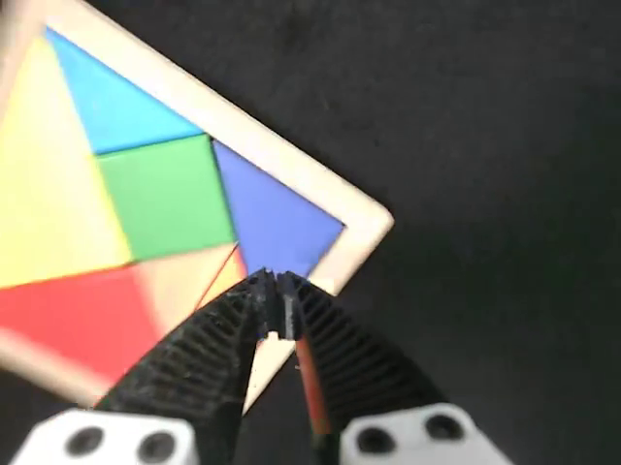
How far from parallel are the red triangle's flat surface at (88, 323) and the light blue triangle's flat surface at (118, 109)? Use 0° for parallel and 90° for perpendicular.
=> 2°.
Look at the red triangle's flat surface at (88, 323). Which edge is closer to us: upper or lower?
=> Upper.
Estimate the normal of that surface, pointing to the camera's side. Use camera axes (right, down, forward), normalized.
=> [0.03, 0.32, -0.95]
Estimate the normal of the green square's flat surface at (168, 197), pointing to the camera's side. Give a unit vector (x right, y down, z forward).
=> [0.01, 0.31, -0.95]
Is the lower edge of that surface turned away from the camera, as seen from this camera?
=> Yep.
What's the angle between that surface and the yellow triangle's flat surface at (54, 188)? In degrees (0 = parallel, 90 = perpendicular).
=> 1°.
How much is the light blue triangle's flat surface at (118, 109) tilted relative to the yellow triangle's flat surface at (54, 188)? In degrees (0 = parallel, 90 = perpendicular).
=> 1°.
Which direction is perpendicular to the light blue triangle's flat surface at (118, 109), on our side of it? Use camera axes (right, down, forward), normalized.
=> [0.04, 0.28, -0.96]
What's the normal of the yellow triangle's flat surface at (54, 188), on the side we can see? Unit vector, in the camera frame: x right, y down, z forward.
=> [0.02, 0.30, -0.95]
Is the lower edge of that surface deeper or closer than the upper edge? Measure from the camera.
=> Deeper.
